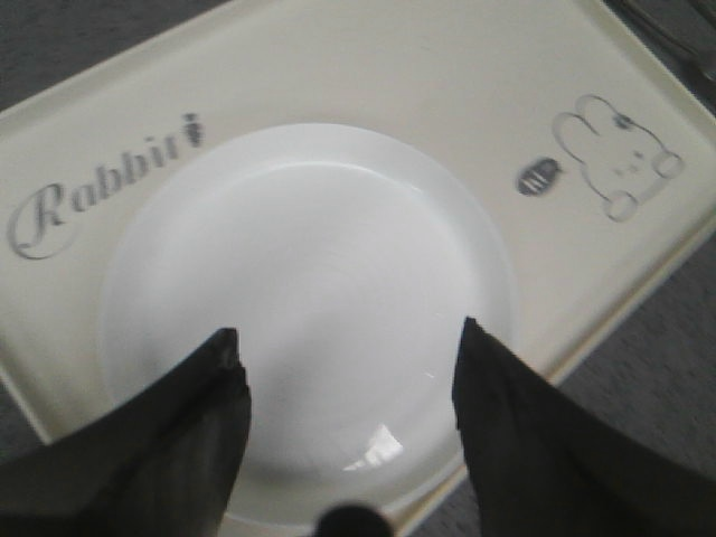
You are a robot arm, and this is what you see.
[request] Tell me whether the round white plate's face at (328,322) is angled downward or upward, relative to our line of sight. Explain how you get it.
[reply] Normal (right, down, forward): (0.17, -0.26, -0.95)
Result: Up.
